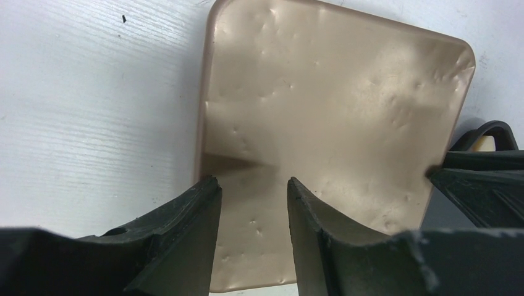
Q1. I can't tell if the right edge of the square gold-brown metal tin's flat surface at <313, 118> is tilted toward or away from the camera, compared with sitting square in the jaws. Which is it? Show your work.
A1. Normal (right, down, forward): (0.31, 0.26, -0.91)
Line between the fingertips: (1.00, 0.01, -0.01)
Result: Away from the camera

